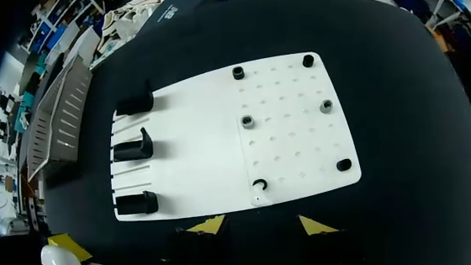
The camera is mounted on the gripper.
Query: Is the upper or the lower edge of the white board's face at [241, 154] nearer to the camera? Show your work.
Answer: Normal (right, down, forward): (-0.21, -0.29, -0.93)
Result: lower
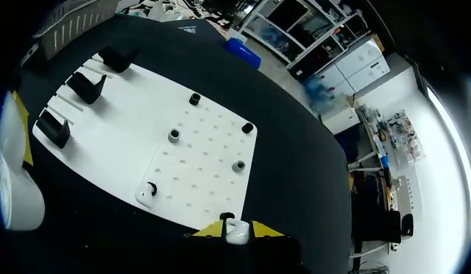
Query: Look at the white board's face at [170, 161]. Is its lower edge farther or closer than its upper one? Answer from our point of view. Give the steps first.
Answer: Normal (right, down, forward): (0.49, -0.43, -0.75)
Result: closer
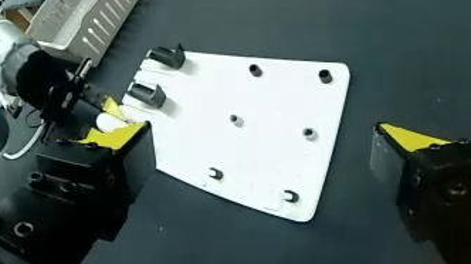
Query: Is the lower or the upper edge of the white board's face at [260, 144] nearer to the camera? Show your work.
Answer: Normal (right, down, forward): (-0.47, -0.33, -0.82)
Result: lower
